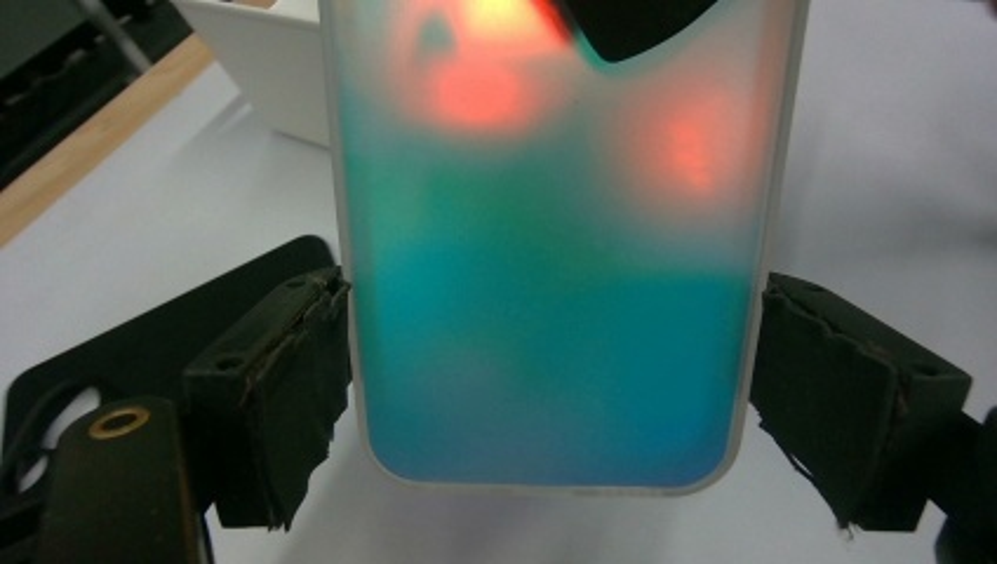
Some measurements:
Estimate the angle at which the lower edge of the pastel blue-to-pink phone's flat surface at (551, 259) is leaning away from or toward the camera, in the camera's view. 11 deg away
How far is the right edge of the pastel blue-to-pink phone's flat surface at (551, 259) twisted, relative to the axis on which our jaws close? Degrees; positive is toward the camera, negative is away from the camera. 4
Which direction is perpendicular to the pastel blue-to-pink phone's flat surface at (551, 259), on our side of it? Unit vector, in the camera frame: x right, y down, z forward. [-0.07, 0.23, -0.97]
